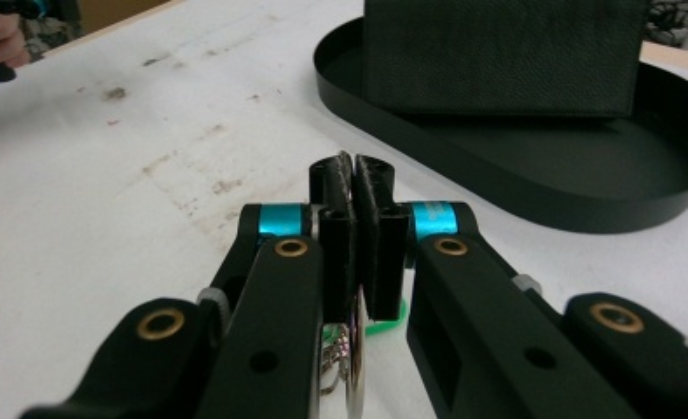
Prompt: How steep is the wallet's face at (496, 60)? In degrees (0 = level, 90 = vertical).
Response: 55°.

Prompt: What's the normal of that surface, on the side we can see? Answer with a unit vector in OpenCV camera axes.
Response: x=-0.22, y=0.24, z=-0.95

